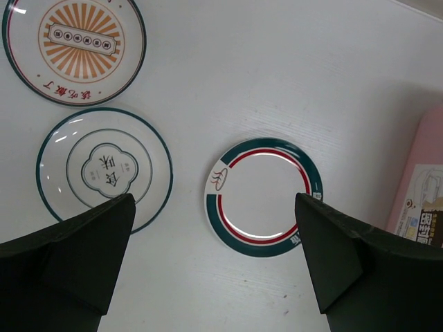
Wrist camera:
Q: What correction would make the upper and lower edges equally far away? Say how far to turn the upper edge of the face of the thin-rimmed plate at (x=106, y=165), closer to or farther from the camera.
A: turn it 4° farther from the camera
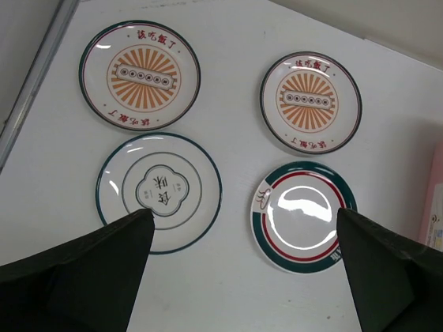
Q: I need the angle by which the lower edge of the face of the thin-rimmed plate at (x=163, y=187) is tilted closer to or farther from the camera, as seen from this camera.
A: 5° closer
